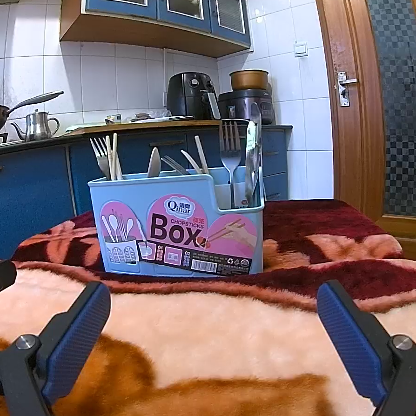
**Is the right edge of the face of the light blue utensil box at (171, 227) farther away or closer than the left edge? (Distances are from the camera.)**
Closer

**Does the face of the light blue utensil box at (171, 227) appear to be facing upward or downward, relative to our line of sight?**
Down

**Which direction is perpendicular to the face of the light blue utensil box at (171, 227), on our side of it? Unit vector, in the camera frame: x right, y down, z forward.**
x=-0.15, y=0.23, z=-0.96

